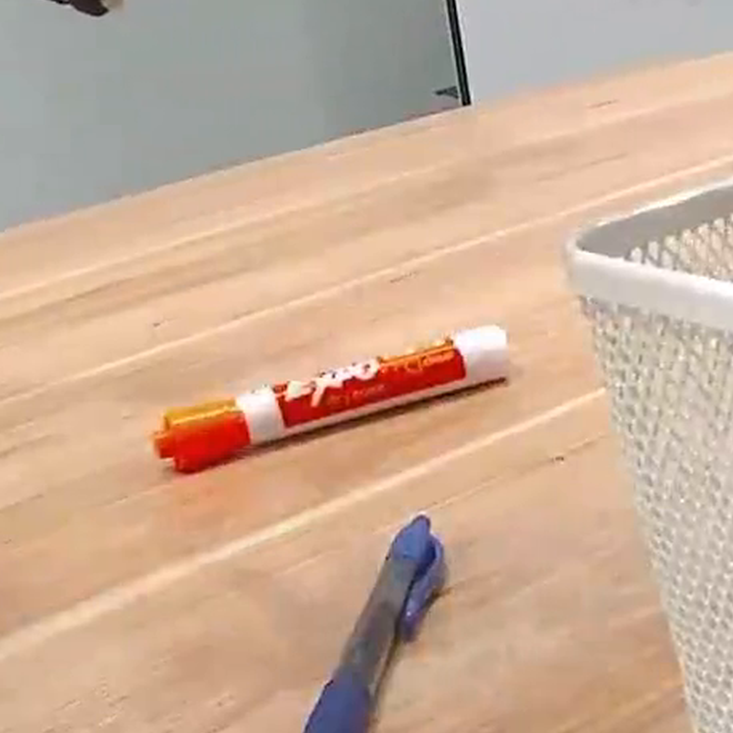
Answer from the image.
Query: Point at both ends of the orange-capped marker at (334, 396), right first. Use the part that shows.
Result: (509, 346) and (154, 447)
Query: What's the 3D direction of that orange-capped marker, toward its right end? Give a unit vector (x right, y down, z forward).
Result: [0.93, -0.27, 0.24]
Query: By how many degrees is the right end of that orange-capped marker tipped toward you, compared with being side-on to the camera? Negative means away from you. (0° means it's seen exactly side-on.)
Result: -13
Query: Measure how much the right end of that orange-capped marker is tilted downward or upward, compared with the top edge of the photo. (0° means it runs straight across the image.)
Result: up by 16 degrees
